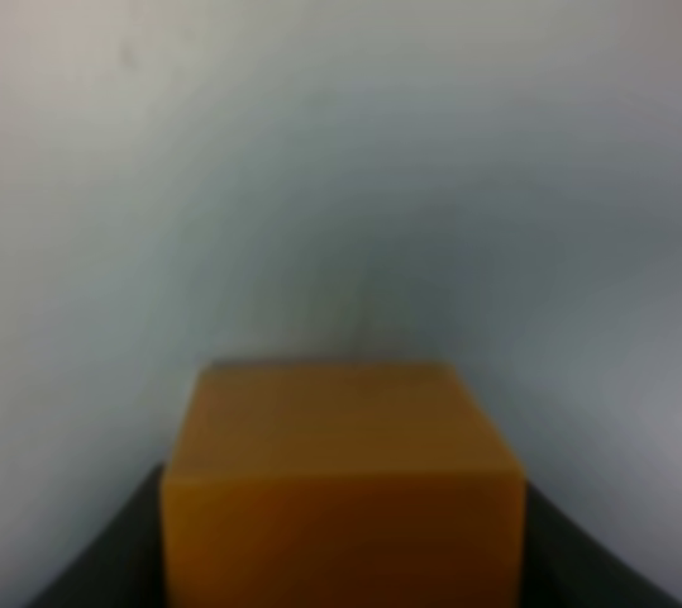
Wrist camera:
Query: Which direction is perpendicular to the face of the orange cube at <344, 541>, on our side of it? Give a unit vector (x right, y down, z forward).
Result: [0.09, 0.23, -0.97]
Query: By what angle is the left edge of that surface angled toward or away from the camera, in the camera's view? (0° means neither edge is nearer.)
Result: Toward by 6°
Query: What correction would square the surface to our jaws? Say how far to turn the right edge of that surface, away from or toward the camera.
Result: 0°
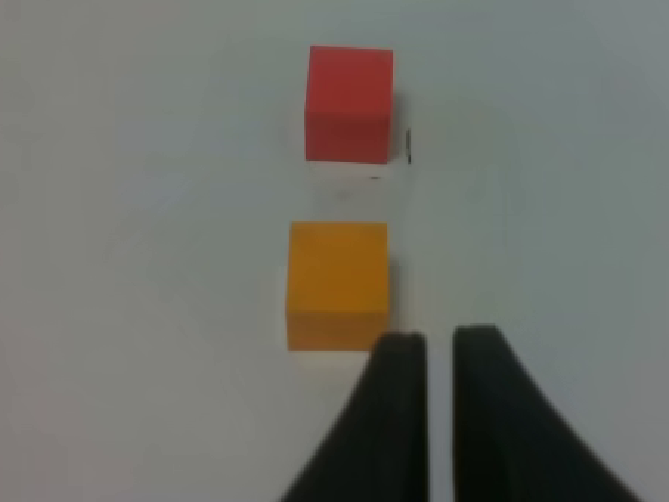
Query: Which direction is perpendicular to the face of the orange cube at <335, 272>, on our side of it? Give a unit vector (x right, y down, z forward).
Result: [0.02, -0.50, -0.86]
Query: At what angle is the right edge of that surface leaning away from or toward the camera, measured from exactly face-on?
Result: Away by 1°
